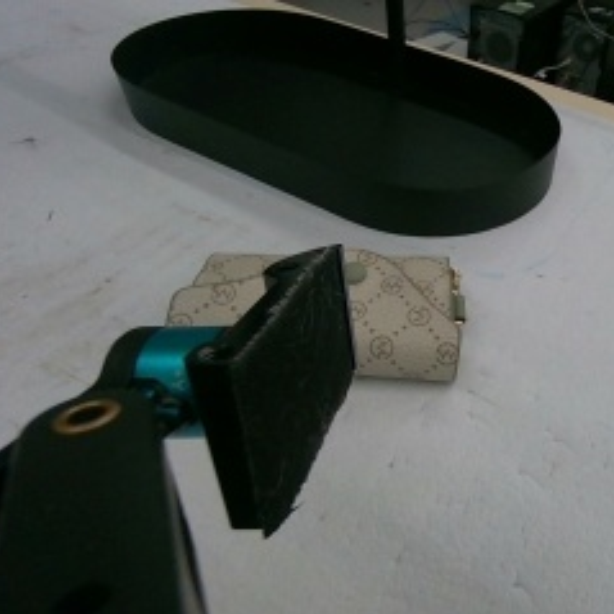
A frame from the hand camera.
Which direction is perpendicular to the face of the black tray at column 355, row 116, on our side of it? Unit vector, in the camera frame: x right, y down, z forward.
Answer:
(-0.15, -0.69, -0.71)
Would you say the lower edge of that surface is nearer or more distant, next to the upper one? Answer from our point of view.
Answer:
Nearer.
